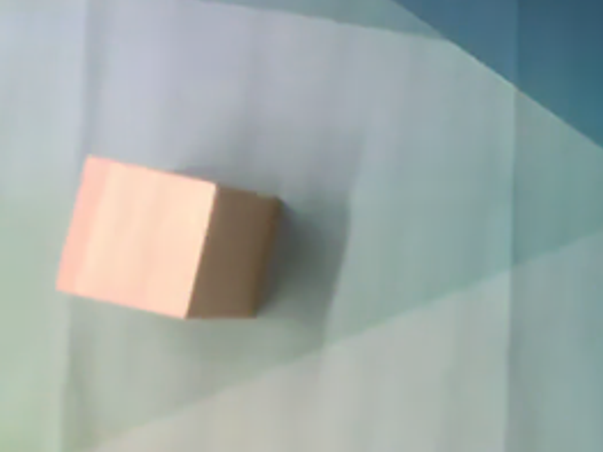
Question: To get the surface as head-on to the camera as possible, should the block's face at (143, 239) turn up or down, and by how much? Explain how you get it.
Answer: Normal (right, down, forward): x=-0.41, y=-0.09, z=-0.91
Result: turn it 5° down

